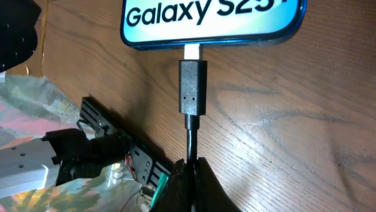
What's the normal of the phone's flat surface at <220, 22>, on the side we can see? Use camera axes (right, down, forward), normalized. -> [-0.38, 0.10, -0.92]
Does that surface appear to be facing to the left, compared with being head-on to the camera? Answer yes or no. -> Yes
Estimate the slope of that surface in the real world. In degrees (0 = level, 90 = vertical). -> 13°
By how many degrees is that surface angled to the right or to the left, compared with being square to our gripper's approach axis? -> 24° left
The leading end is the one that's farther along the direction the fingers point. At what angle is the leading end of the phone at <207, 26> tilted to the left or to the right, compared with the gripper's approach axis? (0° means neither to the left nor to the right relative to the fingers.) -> 67° left
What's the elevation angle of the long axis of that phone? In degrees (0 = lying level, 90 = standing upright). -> 13°
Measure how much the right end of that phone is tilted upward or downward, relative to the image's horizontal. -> 0°
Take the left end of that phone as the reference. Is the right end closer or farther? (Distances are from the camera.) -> Closer
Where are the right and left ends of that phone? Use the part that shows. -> <302, 26> and <119, 26>
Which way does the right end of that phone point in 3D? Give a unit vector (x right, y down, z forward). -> [0.92, 0.15, -0.36]
